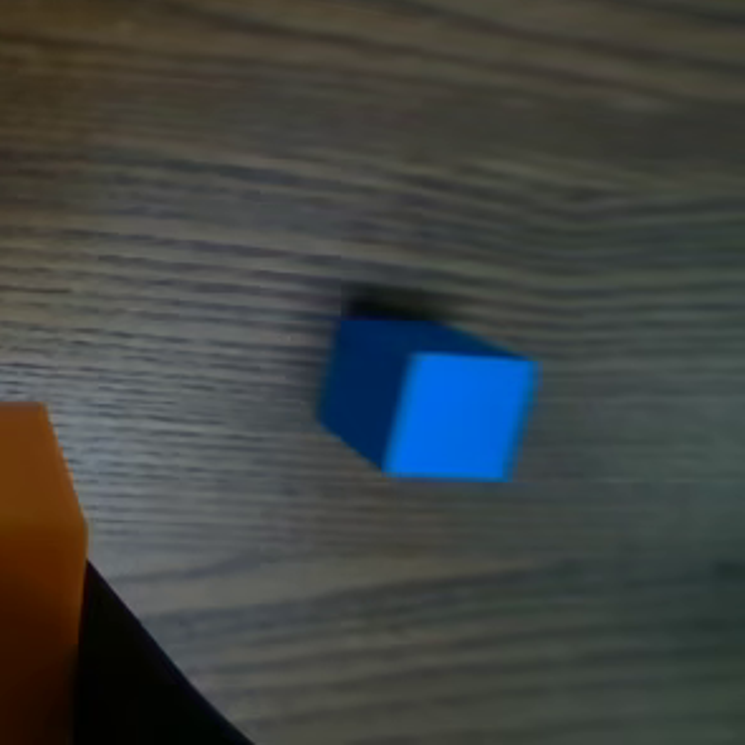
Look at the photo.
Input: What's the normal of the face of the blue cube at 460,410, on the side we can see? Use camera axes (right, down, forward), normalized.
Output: x=0.51, y=0.30, z=-0.81
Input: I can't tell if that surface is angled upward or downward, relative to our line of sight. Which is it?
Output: down
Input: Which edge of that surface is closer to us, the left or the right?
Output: left
